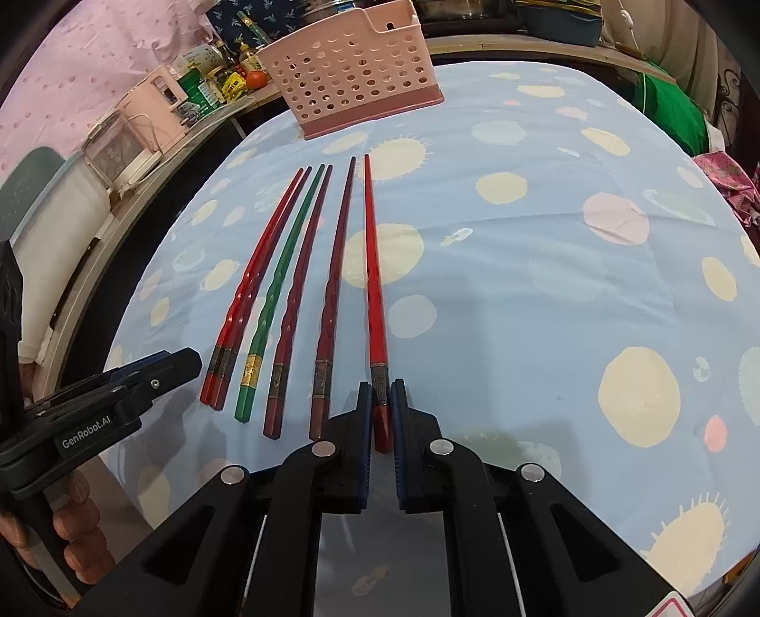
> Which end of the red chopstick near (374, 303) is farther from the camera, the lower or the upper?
Upper.
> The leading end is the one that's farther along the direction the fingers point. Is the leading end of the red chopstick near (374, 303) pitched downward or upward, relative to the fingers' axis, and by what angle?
Up by 43°.
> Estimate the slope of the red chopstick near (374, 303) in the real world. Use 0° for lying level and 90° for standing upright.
0°.
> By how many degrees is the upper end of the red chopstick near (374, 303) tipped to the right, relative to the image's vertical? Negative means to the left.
-3
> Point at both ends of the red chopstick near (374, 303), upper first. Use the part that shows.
(366, 153) and (384, 453)
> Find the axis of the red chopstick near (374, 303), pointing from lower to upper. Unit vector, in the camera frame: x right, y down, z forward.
x=-0.06, y=-0.83, z=0.55
